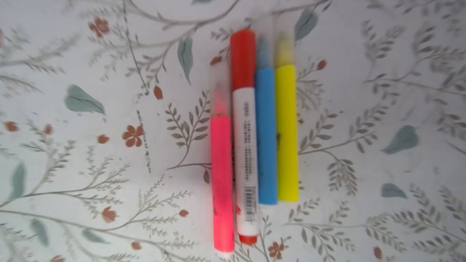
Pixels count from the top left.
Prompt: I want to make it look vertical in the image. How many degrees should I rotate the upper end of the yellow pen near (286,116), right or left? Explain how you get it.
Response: Ends: upper (283,18); lower (288,201)
Result: Turn it right by 2°.

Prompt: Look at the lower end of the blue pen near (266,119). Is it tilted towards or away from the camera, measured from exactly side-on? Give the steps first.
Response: Ends: lower (268,204); upper (263,21)
Axis, upper to lower (right, down, forward): (0.05, 0.99, -0.15)
Result: Towards.

